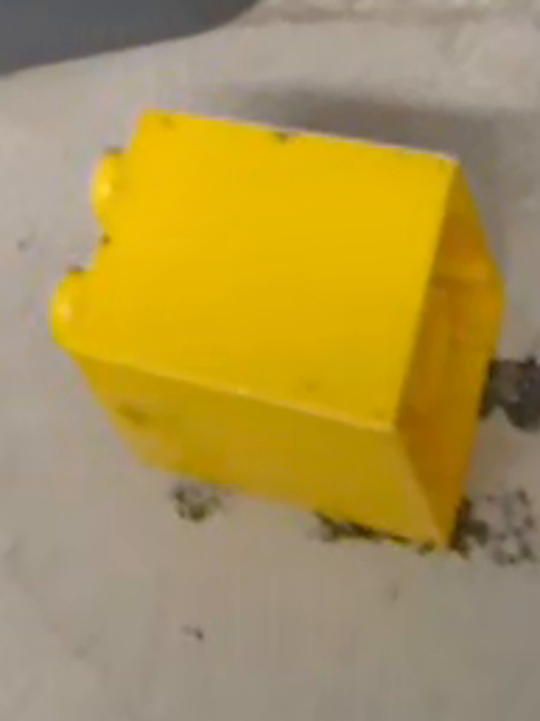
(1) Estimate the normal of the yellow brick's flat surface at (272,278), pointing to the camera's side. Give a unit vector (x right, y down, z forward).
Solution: (-0.22, -0.39, -0.89)
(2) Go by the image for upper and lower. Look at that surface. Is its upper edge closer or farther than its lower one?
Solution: farther
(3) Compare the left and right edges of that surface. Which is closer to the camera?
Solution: the right edge
